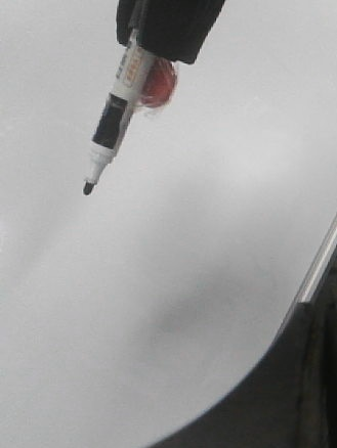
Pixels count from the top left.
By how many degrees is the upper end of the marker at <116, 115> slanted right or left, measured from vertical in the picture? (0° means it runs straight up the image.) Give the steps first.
Ends: upper <146, 34>; lower <86, 195>
Result: 21° right
